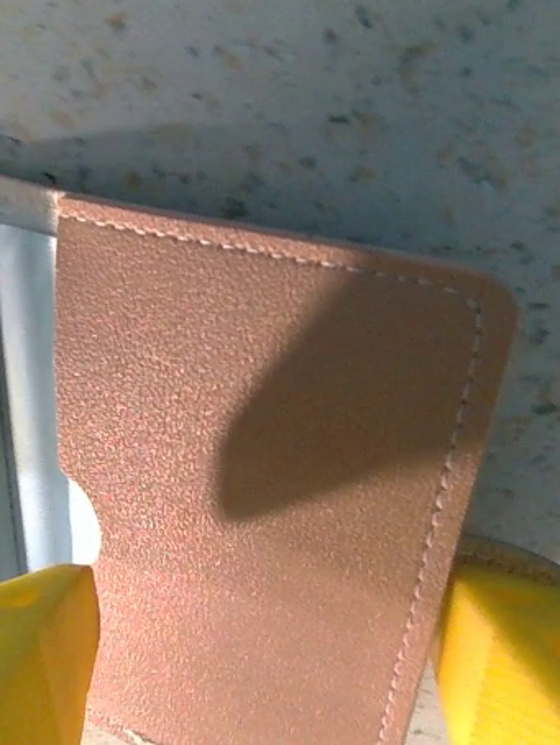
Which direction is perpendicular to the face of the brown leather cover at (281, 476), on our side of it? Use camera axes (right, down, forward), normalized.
x=-0.28, y=0.34, z=-0.90
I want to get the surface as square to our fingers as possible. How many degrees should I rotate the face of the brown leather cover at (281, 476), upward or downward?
Turn it 7° downward.
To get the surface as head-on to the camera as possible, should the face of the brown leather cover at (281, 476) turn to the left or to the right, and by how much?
Turn it 18° to the right.
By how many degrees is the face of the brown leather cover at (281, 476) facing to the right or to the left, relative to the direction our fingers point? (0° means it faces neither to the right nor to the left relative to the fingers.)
18° to the left.
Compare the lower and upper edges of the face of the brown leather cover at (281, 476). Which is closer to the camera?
The upper edge.
